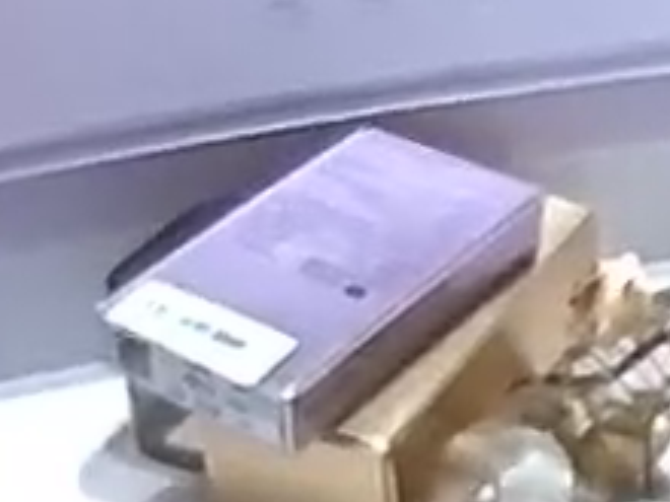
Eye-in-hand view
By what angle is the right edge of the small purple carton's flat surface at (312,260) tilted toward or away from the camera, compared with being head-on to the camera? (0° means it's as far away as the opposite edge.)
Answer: 1° toward
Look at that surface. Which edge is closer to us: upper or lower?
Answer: Lower
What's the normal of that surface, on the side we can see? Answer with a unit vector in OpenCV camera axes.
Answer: [0.00, -0.83, -0.56]
